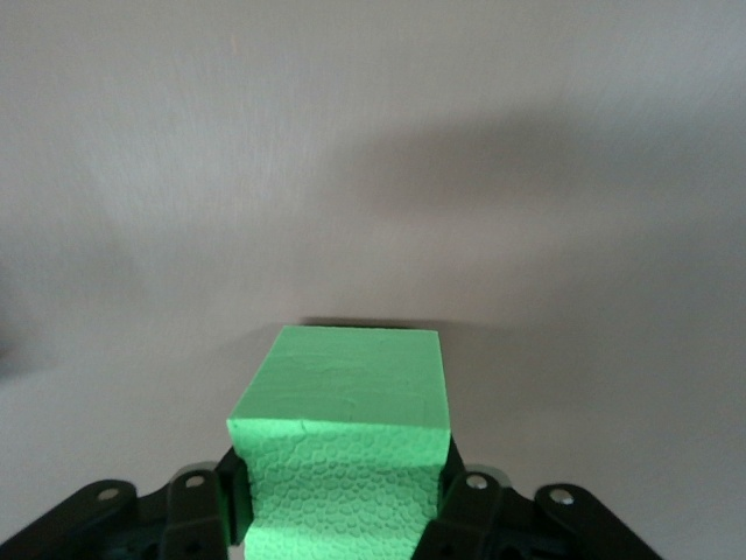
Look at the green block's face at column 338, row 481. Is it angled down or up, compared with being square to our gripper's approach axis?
down
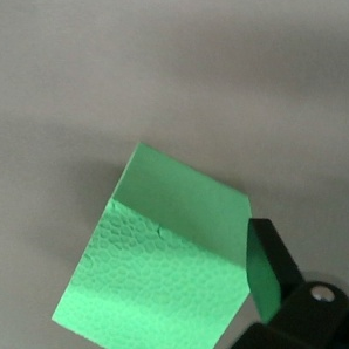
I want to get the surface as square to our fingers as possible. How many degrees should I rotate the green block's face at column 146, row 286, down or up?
turn it 4 degrees up
